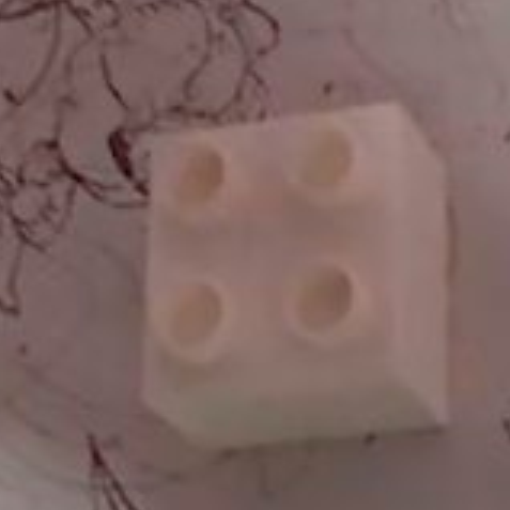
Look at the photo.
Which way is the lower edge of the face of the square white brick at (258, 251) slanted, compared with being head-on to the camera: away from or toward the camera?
toward
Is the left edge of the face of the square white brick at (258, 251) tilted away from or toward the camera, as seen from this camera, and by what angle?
away by 23°
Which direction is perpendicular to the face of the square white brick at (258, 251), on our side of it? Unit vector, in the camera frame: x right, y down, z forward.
[-0.37, -0.34, -0.87]
